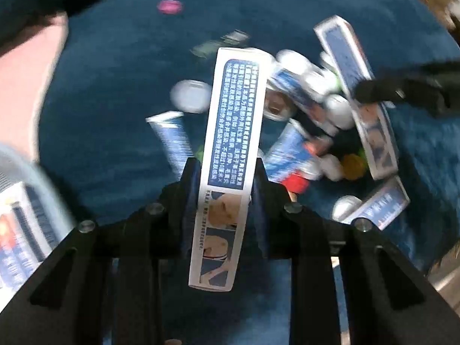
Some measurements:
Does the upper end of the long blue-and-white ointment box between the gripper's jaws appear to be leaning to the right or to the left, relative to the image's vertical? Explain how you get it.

Ends: upper (244, 46); lower (208, 291)
Result: To the right

